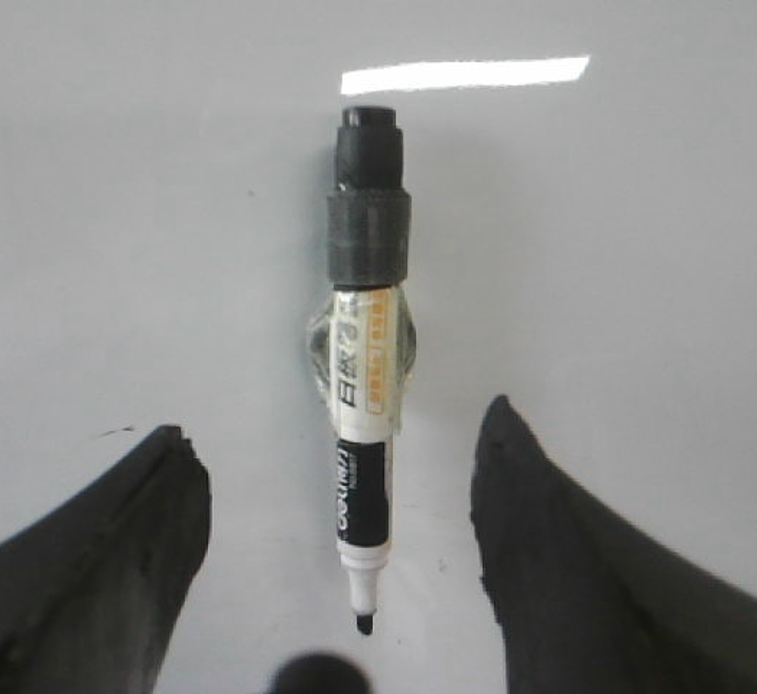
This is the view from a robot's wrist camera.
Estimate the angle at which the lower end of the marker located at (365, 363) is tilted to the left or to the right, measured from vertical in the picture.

left by 1°

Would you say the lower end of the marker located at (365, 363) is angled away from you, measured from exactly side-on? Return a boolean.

true

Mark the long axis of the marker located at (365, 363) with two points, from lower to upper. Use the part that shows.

(361, 633) and (369, 107)

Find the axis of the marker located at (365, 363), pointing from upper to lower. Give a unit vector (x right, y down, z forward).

x=-0.02, y=0.97, z=0.26

